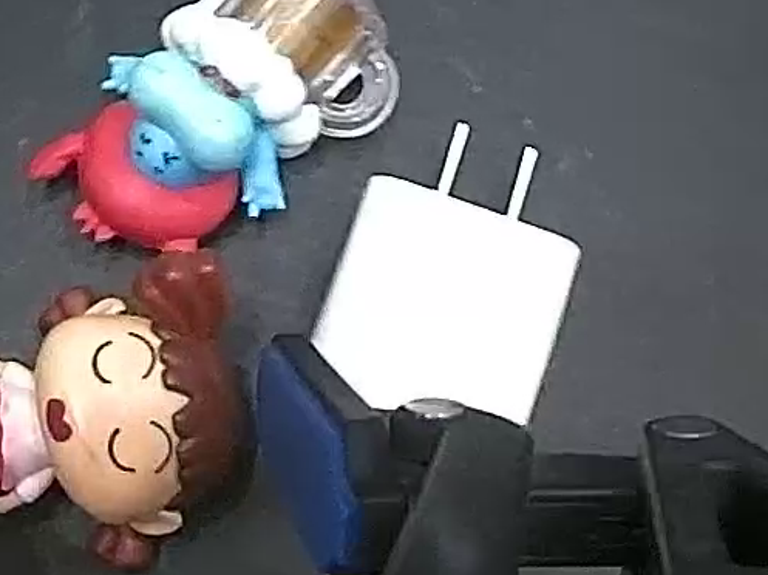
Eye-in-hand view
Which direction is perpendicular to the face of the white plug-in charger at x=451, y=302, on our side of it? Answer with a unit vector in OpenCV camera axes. (0.15, -0.20, -0.97)
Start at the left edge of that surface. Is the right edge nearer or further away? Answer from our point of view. further away
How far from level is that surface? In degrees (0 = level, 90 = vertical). 2°
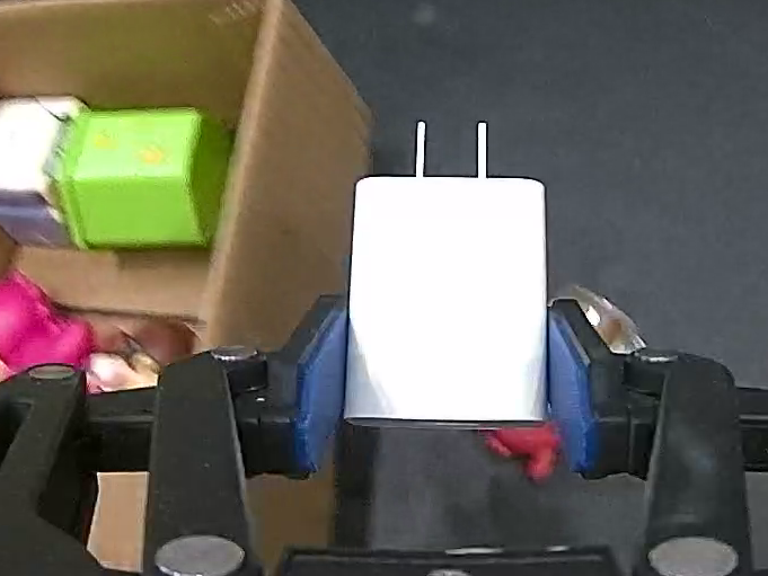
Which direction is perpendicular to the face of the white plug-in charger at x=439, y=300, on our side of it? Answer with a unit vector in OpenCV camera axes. (-0.10, -0.30, -0.95)
